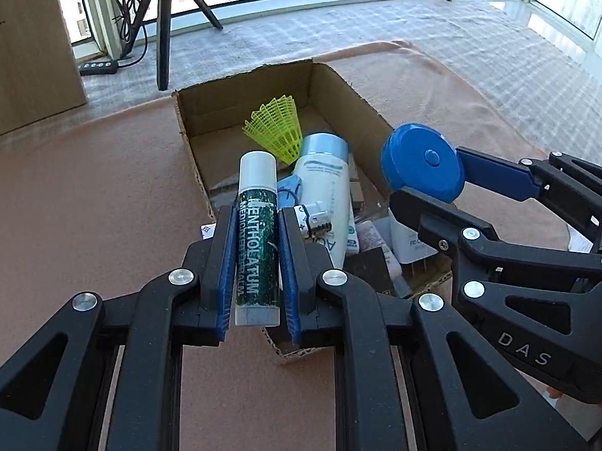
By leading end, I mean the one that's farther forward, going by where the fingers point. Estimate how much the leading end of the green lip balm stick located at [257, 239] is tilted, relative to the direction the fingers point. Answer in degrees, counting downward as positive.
-33
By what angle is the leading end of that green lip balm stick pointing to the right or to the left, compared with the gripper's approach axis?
to the right by 1 degree
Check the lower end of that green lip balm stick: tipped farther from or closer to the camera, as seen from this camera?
closer to the camera
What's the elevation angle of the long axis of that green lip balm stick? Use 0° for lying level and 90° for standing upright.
5 degrees
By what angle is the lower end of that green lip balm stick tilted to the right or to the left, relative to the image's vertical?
to the left by 1 degree
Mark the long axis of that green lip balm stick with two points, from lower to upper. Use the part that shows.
[256, 326] and [258, 151]
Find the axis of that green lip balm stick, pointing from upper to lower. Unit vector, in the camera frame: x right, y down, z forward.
[0.06, 0.91, -0.41]
